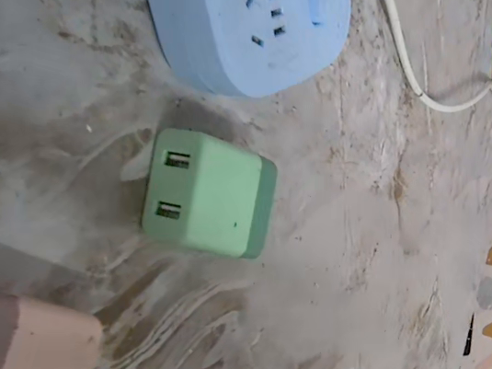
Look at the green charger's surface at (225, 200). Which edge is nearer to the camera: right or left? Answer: Left
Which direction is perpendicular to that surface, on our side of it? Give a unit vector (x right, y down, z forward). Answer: x=0.71, y=0.12, z=-0.69
